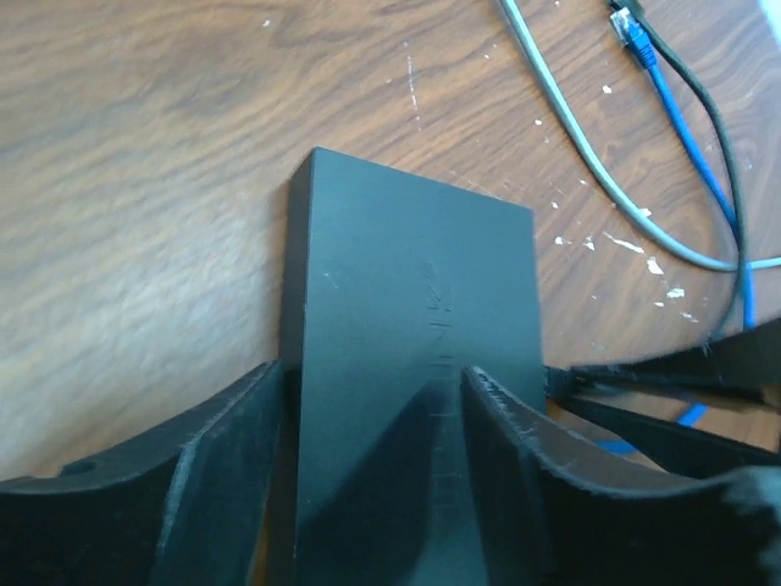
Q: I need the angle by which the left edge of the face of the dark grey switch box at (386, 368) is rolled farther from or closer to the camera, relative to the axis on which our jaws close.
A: 31 degrees closer
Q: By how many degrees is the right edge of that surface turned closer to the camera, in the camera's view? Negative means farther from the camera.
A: -30
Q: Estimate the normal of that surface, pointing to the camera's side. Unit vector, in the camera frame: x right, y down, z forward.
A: [0.51, -0.23, -0.83]
